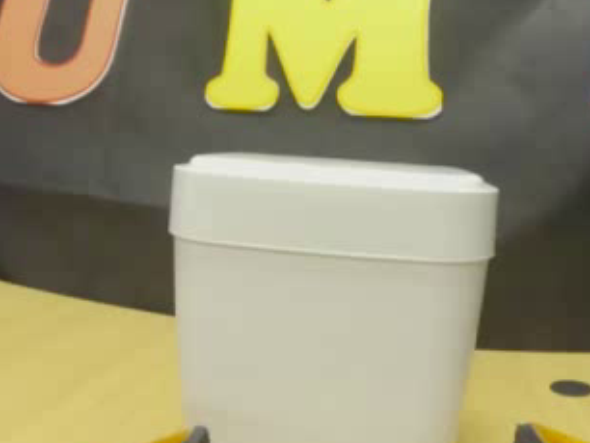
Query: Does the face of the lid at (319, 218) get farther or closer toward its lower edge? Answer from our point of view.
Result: Farther
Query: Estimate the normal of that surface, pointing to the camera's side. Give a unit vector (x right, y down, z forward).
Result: (-0.16, 0.17, -0.97)
